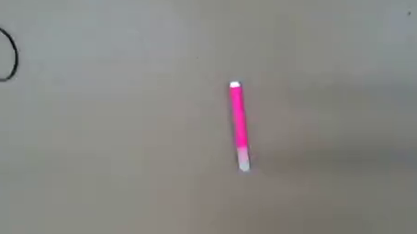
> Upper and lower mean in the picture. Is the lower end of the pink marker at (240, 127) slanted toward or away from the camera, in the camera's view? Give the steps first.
Ends: lower (245, 172); upper (235, 81)
Axis, upper to lower (right, down, forward): (0.13, 0.98, 0.15)
Result: Away
